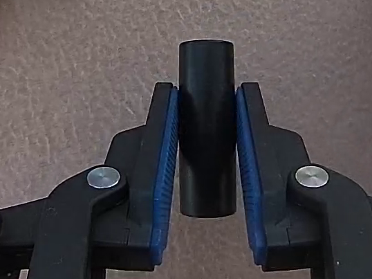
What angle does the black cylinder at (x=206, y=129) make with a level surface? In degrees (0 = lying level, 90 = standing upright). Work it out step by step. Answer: Ends: upper (x=206, y=40); lower (x=206, y=217)
Axis, lower to upper (right, down, forward): x=0.00, y=-1.00, z=-0.09
Up: x=0.06, y=0.01, z=-1.00
Result: 5 deg
